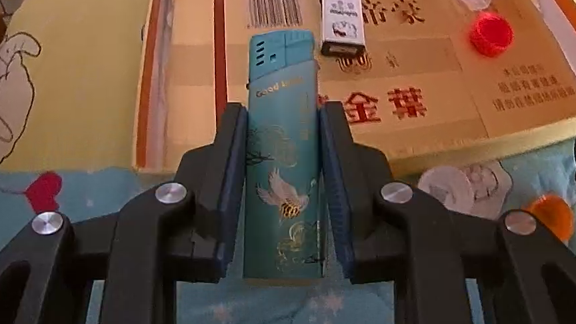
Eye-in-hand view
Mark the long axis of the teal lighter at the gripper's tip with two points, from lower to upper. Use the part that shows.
x=287, y=281 and x=276, y=30
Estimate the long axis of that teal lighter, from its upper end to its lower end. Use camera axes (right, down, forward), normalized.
[0.04, 0.98, -0.22]
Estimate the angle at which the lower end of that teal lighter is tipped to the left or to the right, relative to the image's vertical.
to the right by 2 deg
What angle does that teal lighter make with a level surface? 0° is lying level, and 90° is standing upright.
12 deg
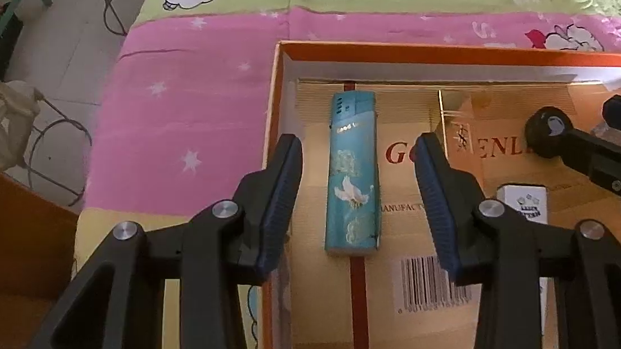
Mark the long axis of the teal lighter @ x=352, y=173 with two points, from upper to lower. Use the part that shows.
x=351, y=90 and x=353, y=255
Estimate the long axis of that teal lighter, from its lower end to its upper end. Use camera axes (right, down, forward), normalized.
[0.05, -0.94, 0.35]
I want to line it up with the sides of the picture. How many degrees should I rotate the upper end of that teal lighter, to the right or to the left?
turn it to the right by 1 deg
